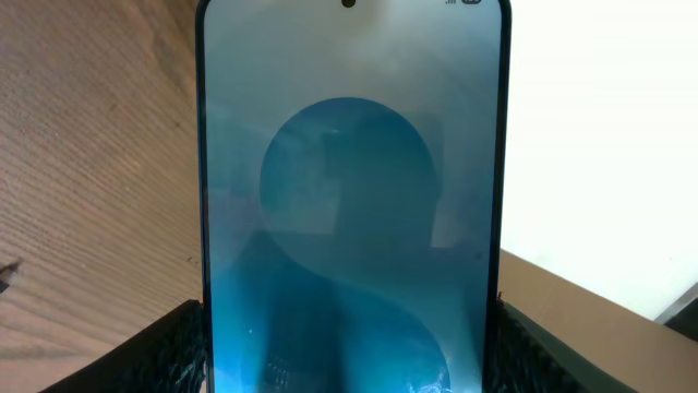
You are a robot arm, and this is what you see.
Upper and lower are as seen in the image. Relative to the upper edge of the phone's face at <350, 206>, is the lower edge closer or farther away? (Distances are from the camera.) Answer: Farther away
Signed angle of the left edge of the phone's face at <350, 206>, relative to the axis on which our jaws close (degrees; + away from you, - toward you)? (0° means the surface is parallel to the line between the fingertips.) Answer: 0
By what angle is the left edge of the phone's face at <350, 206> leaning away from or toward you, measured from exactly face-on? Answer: 0°
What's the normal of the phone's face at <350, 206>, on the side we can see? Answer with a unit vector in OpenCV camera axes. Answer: [-0.01, 0.14, -0.99]
